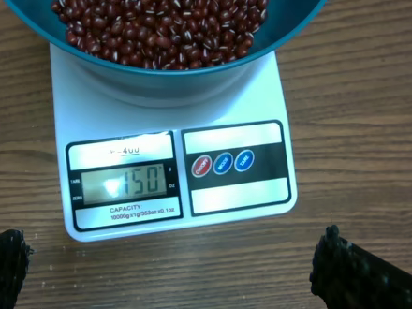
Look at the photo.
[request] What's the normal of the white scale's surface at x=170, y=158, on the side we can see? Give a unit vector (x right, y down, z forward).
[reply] (0.19, -0.03, -0.98)
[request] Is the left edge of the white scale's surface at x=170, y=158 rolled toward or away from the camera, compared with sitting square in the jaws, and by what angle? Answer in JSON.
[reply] {"direction": "toward", "degrees": 5}
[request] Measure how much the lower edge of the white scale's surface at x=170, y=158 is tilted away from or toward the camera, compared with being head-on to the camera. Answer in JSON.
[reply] {"direction": "toward", "degrees": 1}
